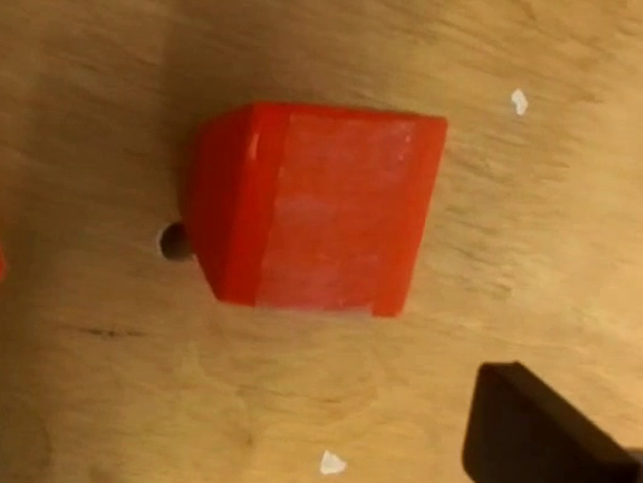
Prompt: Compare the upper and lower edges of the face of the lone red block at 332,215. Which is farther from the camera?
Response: Lower

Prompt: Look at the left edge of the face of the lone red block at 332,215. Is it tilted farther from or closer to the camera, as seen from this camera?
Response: Closer

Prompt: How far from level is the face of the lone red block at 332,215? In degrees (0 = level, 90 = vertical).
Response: 7°

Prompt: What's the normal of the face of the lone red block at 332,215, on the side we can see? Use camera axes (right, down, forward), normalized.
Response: x=0.34, y=0.30, z=-0.89

